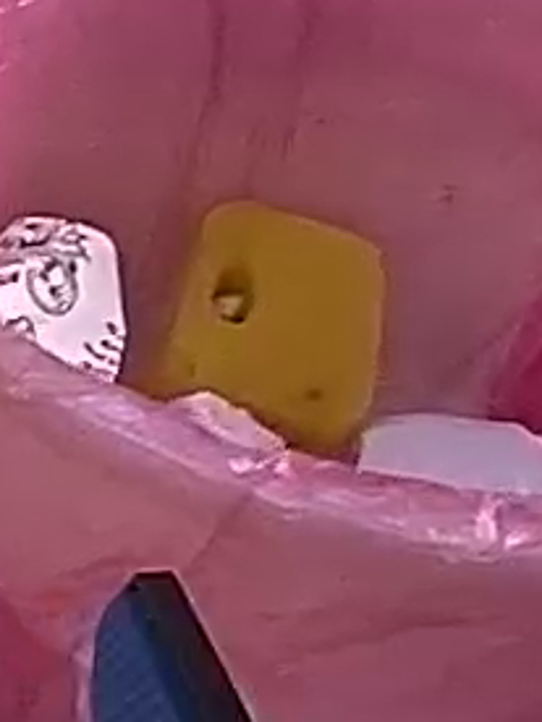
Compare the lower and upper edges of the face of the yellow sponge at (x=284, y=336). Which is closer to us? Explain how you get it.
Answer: Normal (right, down, forward): [0.28, -0.55, -0.78]
Result: lower
